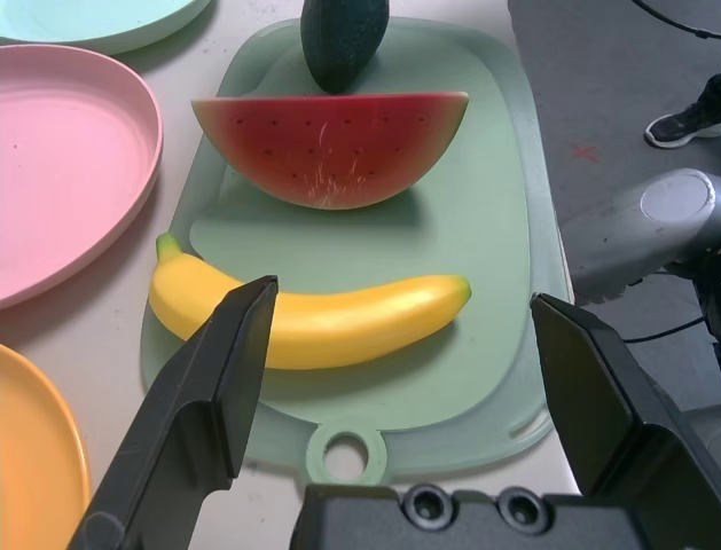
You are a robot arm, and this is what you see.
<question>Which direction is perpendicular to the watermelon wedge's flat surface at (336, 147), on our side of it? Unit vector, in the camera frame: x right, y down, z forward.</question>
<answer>(-0.01, 0.63, -0.77)</answer>
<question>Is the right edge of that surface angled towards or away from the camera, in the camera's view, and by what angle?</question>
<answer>3° towards.</answer>
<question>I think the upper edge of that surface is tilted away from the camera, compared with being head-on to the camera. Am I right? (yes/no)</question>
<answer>No.</answer>
